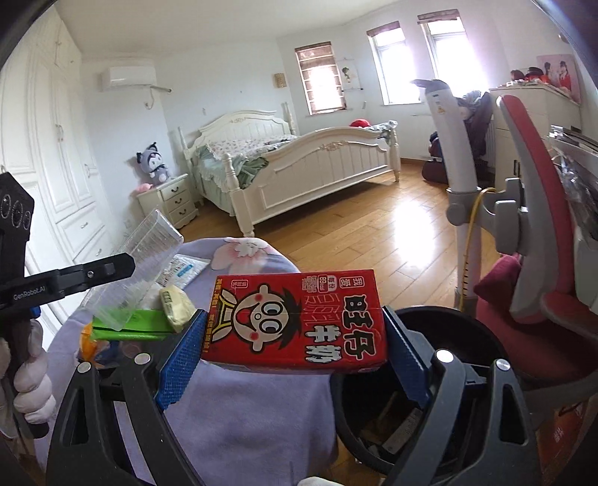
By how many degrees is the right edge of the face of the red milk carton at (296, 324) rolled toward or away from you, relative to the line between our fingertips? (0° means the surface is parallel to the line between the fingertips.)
8 degrees toward
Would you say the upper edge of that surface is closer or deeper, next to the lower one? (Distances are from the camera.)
deeper
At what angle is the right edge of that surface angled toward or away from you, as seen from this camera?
7 degrees toward
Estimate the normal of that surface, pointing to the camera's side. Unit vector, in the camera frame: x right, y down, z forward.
[-0.11, -0.65, -0.75]
